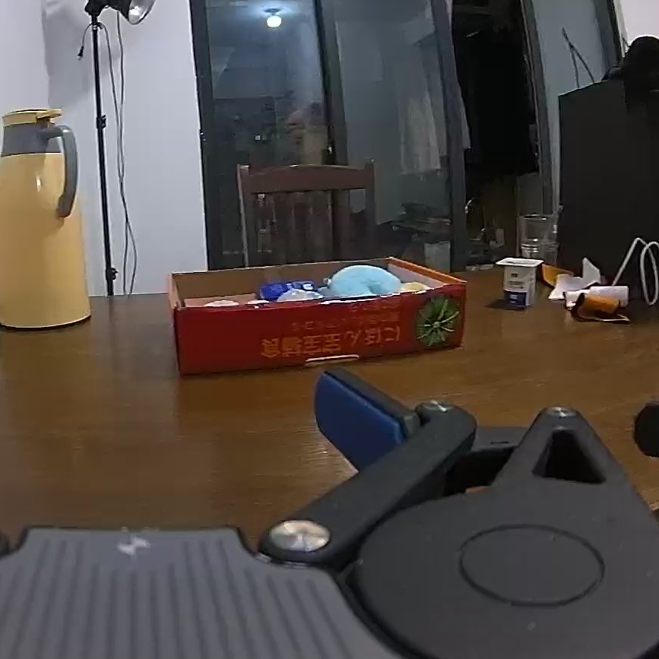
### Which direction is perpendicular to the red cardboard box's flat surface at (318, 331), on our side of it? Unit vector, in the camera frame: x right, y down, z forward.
[0.29, 0.32, -0.90]

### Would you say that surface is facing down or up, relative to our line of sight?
Down.

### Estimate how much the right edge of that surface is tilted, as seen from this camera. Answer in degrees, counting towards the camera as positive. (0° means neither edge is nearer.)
-17

